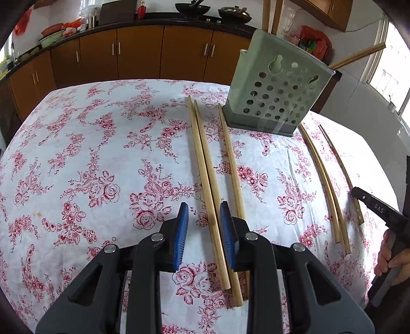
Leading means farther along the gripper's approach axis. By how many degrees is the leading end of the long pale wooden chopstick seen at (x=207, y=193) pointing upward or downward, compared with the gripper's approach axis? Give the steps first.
Ends: upper (x=189, y=95); lower (x=225, y=289)
Axis, lower to upper (right, down, forward): [-0.16, -0.80, 0.58]
Fingers: [-0.01, -0.26, 0.96]
Result: Upward by 39 deg.
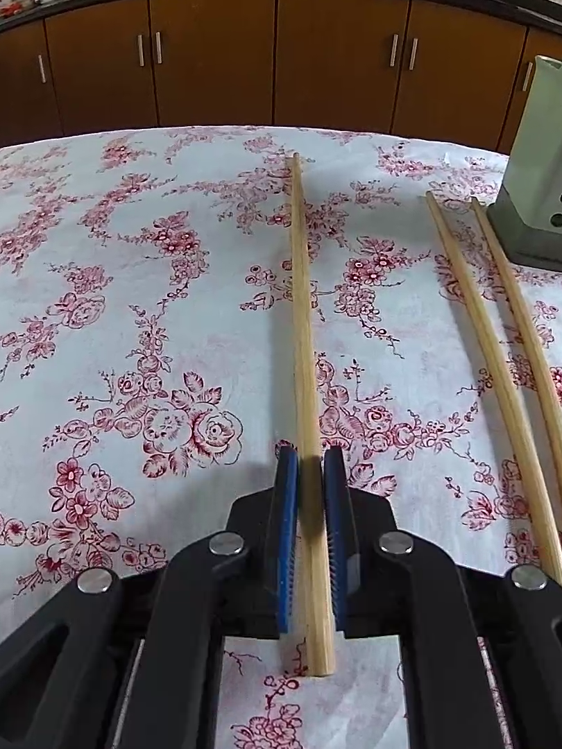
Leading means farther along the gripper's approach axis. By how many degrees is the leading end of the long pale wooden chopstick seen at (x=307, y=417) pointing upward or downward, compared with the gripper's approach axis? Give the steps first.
Ends: upper (x=294, y=154); lower (x=321, y=675)
Axis, lower to upper (right, down, forward): [-0.01, -0.81, 0.59]
Fingers: [0.06, -0.31, 0.95]
Result: Upward by 36 deg.
